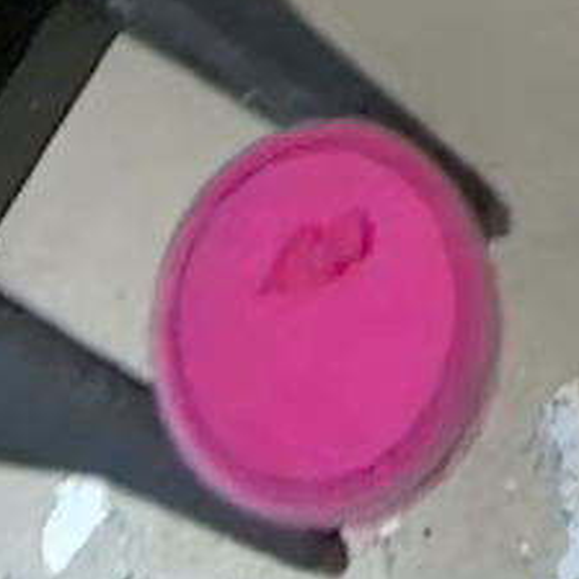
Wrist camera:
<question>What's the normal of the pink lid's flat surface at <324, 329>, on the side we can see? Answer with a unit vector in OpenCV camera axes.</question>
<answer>[-0.24, -0.14, -0.96]</answer>
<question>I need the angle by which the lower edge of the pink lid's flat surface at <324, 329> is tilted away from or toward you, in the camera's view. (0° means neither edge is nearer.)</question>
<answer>7° toward me</answer>
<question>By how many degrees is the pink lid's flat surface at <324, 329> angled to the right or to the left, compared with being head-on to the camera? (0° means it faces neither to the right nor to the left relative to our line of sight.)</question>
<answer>13° to the left</answer>
